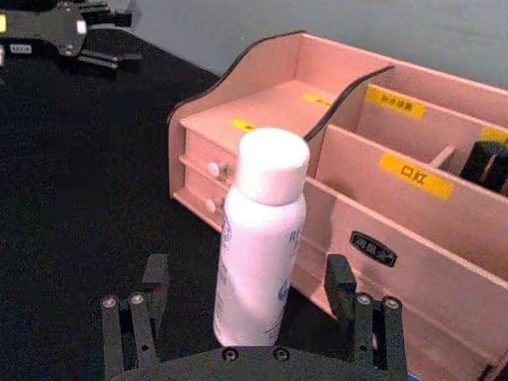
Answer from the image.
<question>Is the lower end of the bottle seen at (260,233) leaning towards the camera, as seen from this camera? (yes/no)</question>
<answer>No</answer>
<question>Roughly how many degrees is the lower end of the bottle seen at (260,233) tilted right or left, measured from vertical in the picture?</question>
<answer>Left by 10 degrees</answer>
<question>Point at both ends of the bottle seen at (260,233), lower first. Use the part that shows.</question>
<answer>(240,349) and (279,128)</answer>
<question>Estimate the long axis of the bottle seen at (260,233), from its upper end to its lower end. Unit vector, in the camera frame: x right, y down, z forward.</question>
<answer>x=-0.13, y=0.83, z=0.54</answer>
